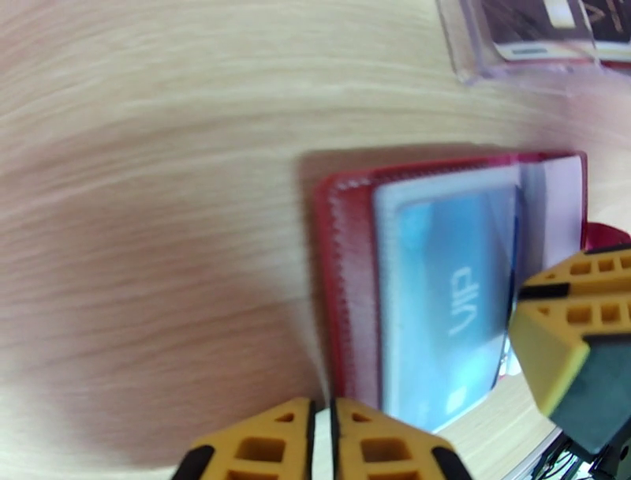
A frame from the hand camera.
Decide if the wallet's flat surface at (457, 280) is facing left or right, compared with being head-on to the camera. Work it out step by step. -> Normal (right, down, forward): [0.40, 0.19, -0.90]
Result: right
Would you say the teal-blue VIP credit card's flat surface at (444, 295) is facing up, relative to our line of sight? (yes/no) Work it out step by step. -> Normal (right, down, forward): [0.38, 0.20, -0.90]
Result: no
